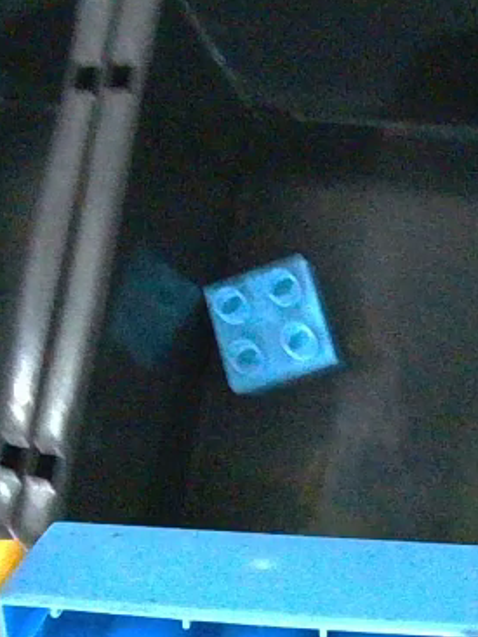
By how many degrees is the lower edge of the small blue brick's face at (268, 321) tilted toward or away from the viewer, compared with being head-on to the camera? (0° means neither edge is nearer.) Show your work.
Normal (right, down, forward): [-0.25, -0.09, -0.96]
Result: toward by 5 deg
